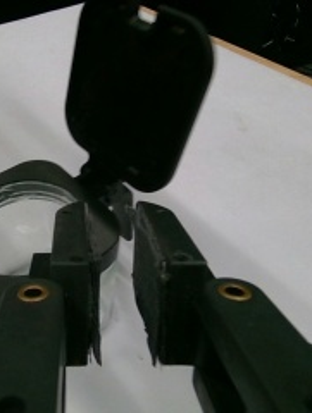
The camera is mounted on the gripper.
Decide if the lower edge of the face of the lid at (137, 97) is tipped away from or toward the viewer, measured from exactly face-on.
Away

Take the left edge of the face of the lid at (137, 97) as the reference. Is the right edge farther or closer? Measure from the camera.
Closer

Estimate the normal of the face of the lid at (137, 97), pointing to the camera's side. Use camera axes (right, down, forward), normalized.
x=-0.55, y=0.35, z=-0.76

